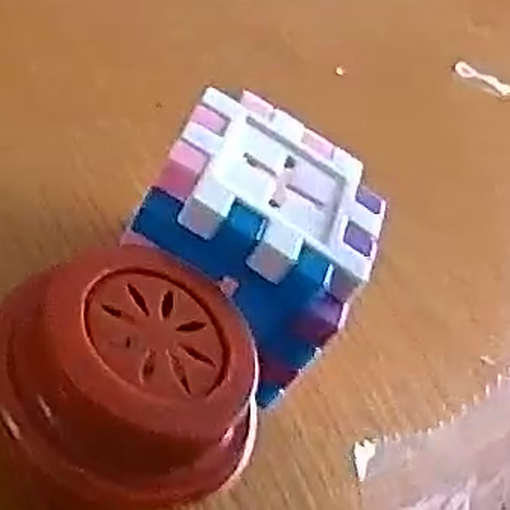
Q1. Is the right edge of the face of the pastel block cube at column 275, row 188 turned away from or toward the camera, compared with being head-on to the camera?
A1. away

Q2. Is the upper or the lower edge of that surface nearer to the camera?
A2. the lower edge

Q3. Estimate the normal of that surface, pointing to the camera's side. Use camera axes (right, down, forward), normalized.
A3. x=0.48, y=-0.59, z=-0.65

